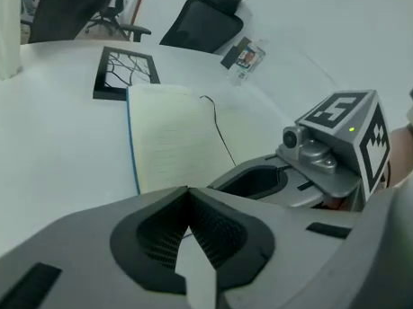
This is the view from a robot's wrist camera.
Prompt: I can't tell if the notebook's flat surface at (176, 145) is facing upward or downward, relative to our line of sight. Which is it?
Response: Up.

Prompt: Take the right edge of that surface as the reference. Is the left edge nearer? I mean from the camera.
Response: Yes.

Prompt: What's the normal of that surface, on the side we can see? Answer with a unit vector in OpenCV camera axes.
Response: (0.54, -0.46, -0.70)

